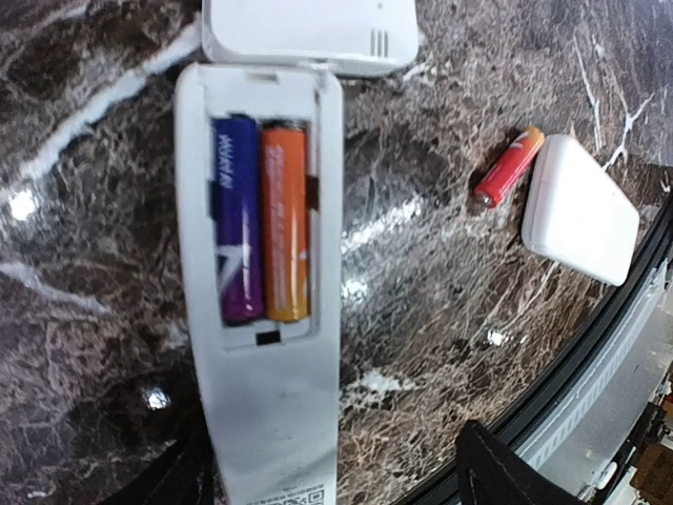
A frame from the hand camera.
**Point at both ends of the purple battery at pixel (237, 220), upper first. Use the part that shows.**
(235, 116) and (244, 323)

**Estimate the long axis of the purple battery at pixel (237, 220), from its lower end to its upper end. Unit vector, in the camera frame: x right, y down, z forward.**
(0.00, -0.98, -0.22)

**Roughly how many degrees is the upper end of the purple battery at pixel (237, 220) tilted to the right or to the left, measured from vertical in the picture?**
3 degrees left

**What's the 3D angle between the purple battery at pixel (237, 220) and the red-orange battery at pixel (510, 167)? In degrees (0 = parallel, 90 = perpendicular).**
50 degrees

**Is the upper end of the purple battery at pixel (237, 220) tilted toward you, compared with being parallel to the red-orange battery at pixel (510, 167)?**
yes

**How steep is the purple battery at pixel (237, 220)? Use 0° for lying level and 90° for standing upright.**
1 degree

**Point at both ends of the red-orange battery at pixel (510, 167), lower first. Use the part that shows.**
(481, 203) and (539, 130)

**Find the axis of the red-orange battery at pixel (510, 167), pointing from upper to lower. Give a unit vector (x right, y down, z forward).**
(-0.70, 0.70, -0.16)

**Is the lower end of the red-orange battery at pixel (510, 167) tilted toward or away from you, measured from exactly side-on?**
toward

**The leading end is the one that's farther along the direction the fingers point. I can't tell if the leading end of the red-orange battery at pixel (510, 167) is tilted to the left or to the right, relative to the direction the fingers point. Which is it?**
right

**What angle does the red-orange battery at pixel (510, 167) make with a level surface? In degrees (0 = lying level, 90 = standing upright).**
1 degree

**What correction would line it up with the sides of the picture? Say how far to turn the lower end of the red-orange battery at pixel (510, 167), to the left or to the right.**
turn it 39 degrees right

